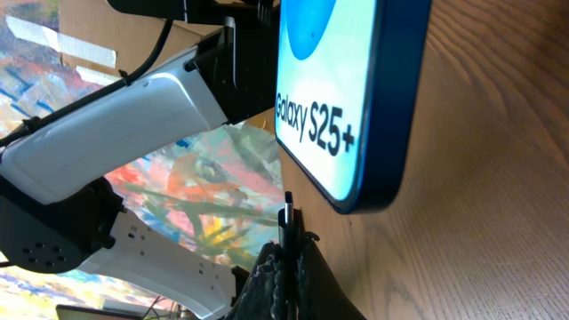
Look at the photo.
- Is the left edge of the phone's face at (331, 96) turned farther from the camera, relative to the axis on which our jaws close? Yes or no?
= Yes
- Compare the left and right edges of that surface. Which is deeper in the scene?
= Left
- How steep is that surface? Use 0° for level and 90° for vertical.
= 18°
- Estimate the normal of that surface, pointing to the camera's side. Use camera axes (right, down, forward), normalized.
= (-0.98, 0.00, -0.22)
